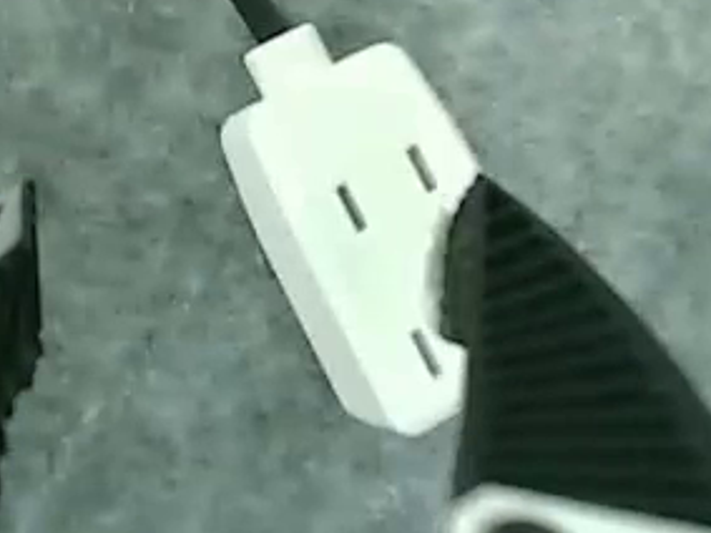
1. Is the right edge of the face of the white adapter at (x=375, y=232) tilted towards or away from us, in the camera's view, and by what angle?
Away from us by 21°.
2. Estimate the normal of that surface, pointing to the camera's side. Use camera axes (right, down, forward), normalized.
[0.33, 0.02, -0.94]
